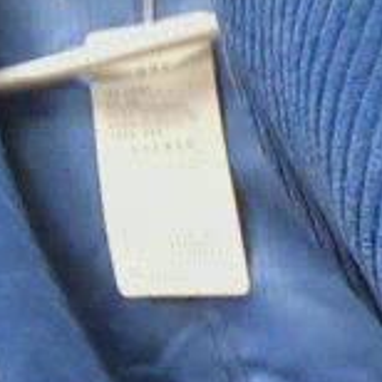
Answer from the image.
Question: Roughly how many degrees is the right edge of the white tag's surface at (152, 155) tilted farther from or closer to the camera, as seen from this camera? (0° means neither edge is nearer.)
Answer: Closer to the camera by 32°.

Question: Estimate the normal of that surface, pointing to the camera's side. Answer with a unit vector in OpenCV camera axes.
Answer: x=-0.48, y=0.09, z=-0.87

